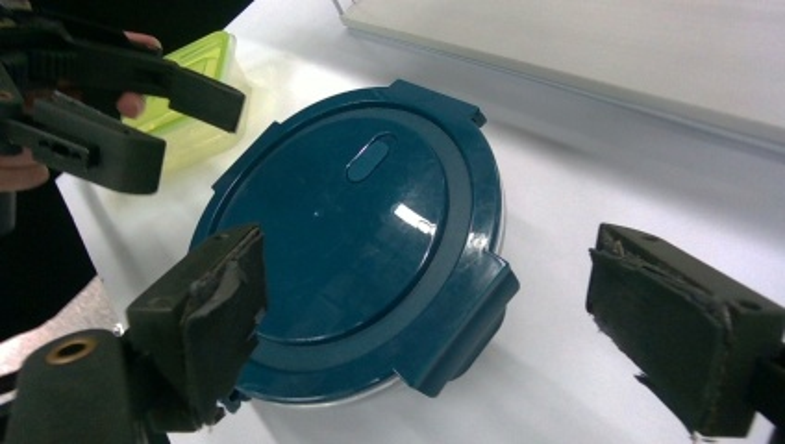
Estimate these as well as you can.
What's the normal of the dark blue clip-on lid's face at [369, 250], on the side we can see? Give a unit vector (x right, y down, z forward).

[-0.36, -0.48, -0.80]

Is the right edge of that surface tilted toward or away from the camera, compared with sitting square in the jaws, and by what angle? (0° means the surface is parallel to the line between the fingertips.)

22° toward the camera

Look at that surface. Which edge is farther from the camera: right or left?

the left edge

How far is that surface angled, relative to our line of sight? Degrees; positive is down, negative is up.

-27

